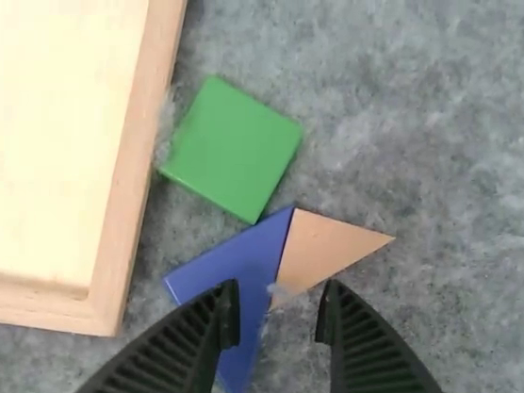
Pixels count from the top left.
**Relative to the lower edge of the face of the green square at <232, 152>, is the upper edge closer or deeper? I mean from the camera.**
Deeper

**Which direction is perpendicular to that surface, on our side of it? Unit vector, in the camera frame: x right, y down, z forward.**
(0.14, -0.10, -0.99)

